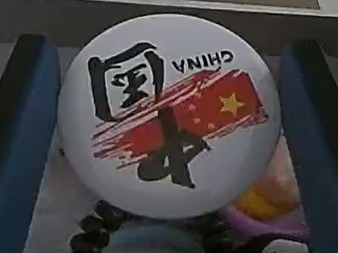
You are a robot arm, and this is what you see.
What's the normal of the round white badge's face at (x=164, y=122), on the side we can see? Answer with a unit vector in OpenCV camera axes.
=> (-0.03, -0.30, -0.95)
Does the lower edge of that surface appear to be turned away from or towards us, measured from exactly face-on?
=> Towards
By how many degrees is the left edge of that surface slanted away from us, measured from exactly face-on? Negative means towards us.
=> 2
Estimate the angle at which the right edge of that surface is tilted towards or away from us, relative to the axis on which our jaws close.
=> Towards by 3 degrees
